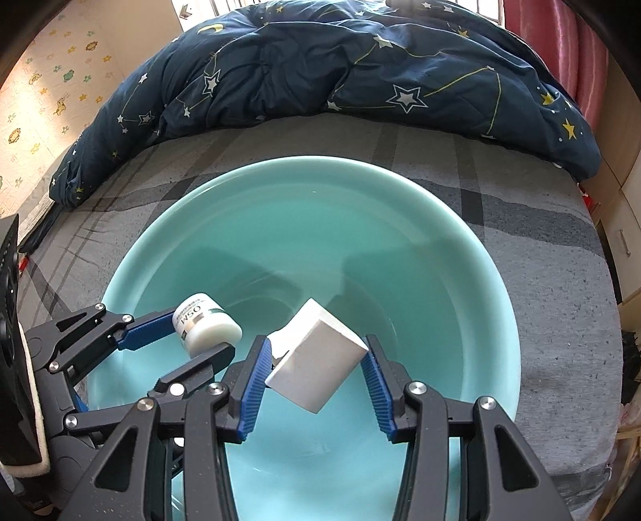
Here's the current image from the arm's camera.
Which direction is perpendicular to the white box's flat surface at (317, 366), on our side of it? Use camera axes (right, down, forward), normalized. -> [0.05, -0.08, -1.00]
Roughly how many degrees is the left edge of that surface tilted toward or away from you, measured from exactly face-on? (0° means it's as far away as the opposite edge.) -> Toward by 2°.
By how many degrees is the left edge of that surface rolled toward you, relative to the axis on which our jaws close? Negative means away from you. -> 2
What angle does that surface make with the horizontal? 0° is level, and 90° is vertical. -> 30°.
